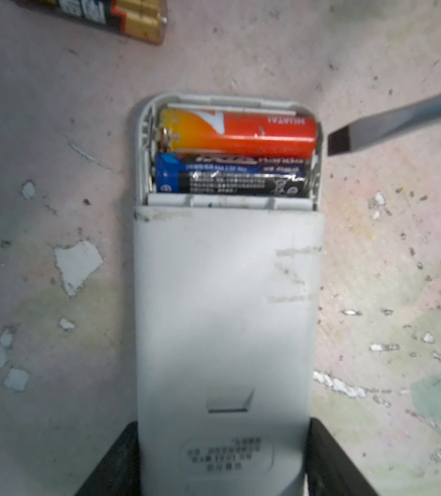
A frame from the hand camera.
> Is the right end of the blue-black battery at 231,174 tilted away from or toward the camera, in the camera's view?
away
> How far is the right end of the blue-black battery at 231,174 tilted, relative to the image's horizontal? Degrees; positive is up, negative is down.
1
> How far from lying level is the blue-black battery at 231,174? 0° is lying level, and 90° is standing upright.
2°
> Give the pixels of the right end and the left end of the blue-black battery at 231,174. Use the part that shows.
310,173 and 153,175
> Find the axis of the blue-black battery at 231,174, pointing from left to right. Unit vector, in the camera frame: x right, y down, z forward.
[0.99, -0.04, 0.10]
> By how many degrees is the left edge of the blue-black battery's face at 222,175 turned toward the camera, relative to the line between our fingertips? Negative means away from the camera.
5
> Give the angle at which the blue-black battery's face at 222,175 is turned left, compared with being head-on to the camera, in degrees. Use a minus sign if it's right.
-6
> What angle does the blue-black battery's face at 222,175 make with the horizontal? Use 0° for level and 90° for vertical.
1°
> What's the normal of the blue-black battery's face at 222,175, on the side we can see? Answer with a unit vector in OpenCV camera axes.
[0.09, 0.05, -0.99]
